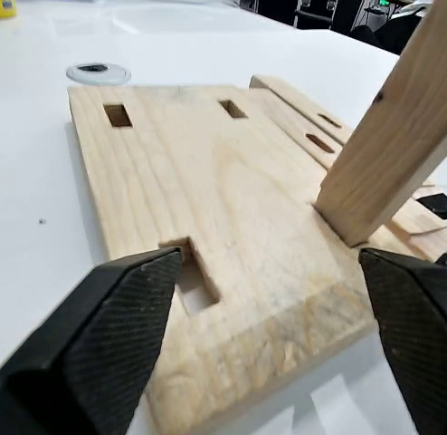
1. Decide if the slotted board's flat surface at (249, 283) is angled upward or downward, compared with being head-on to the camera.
up
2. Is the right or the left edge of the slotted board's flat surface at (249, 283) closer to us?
left
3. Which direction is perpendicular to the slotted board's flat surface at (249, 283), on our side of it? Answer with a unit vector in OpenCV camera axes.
x=0.14, y=-0.70, z=-0.70
